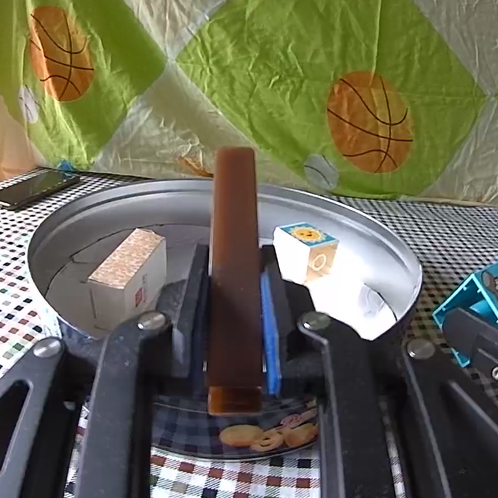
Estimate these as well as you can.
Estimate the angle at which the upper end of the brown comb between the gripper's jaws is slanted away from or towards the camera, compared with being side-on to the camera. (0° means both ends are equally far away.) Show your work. Ends: upper <236, 147>; lower <232, 415>
Axis, lower to upper (right, down, forward): [-0.01, -0.90, 0.44]
Result: 24° away
